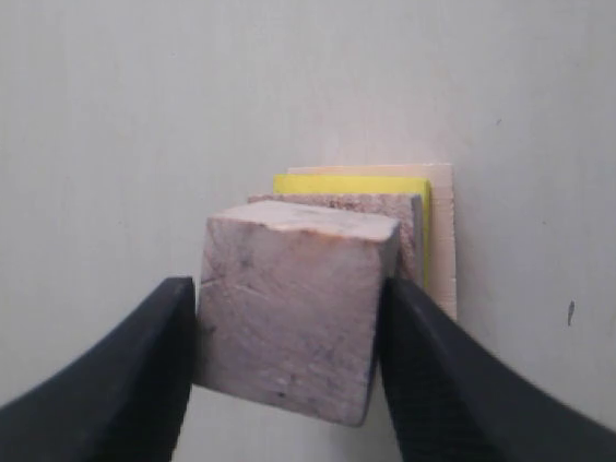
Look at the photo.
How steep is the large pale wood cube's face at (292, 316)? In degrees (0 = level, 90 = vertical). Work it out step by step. Normal (right, down, forward): (-0.21, 0.08, -0.97)
Up: (-0.21, 0.06, -0.98)
Result: 2°
